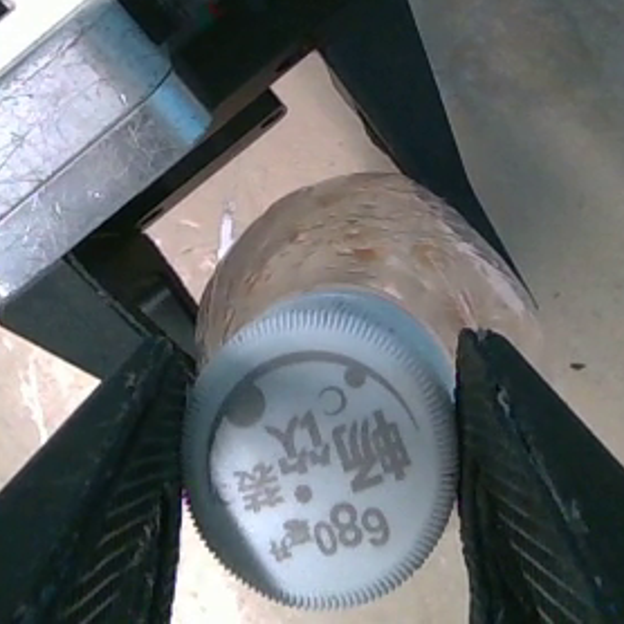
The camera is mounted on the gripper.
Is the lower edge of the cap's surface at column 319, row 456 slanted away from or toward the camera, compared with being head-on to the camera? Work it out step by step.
Normal (right, down, forward): x=-0.03, y=0.22, z=-0.97
Result: Away.
